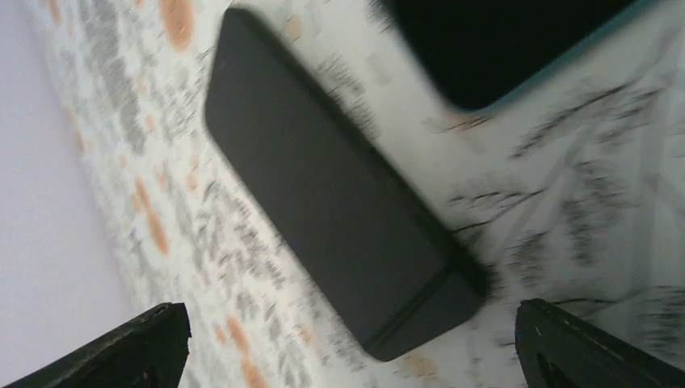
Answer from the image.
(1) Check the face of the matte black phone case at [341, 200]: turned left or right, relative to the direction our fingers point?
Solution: Left
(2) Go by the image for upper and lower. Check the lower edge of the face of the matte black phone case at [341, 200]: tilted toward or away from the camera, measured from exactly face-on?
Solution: Away from the camera
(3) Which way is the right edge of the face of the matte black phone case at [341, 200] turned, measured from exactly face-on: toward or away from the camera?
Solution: Toward the camera
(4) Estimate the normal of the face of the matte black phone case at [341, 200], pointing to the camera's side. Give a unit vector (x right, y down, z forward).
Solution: [-0.67, 0.28, -0.69]
